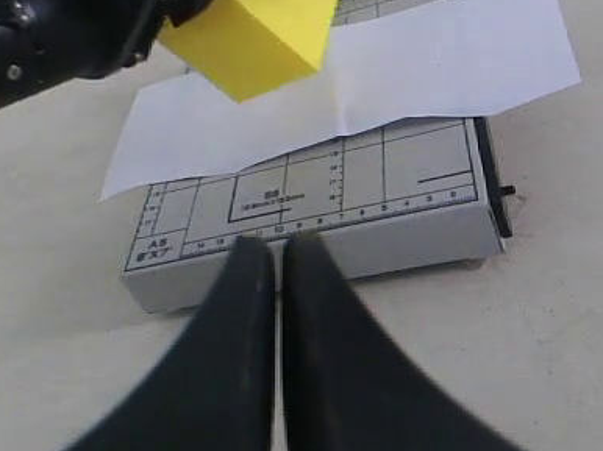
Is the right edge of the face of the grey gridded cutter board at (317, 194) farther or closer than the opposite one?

Closer.

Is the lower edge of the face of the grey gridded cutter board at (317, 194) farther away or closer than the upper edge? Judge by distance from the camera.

Closer.

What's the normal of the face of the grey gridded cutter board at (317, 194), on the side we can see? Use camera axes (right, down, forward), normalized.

[-0.36, -0.65, -0.67]

